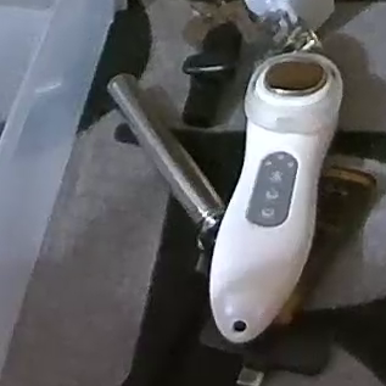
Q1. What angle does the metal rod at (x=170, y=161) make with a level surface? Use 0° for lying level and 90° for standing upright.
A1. 1 degree.

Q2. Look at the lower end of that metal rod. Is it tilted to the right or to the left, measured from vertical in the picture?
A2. Right.

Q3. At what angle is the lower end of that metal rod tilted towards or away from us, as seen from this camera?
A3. Towards by 40 degrees.

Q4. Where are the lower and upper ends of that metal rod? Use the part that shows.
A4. (x=231, y=242) and (x=112, y=78)

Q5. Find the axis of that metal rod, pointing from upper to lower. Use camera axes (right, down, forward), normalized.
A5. [0.46, 0.66, -0.59]

